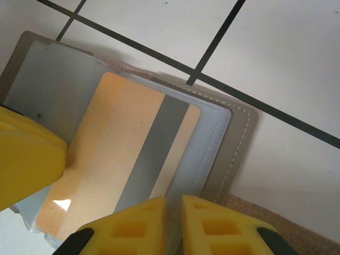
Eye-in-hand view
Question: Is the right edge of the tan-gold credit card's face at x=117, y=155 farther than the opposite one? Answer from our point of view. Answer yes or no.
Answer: No.

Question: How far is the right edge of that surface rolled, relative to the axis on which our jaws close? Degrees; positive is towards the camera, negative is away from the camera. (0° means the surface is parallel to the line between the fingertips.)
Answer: 10

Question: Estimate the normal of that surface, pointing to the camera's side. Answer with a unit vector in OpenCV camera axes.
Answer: x=-0.19, y=-0.18, z=-0.97

